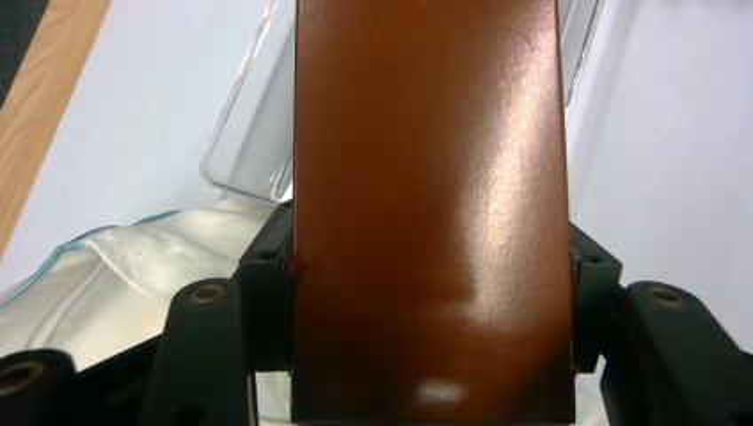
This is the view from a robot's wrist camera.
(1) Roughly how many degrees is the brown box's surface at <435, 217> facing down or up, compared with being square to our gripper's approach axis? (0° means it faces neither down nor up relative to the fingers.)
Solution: up by 21 degrees
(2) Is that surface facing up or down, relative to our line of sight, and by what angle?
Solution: up by 3 degrees
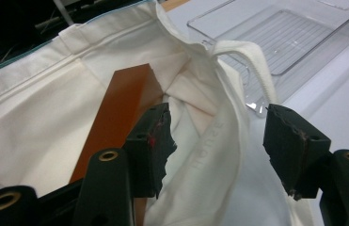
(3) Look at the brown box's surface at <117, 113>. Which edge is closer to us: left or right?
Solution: right
